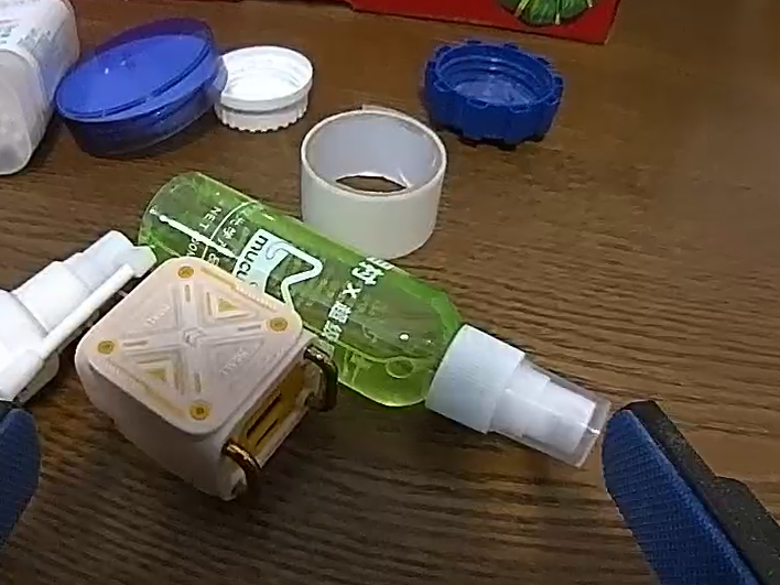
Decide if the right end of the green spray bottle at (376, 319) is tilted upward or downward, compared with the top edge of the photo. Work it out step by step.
Ends: right (593, 449); left (162, 183)
Result: Down.

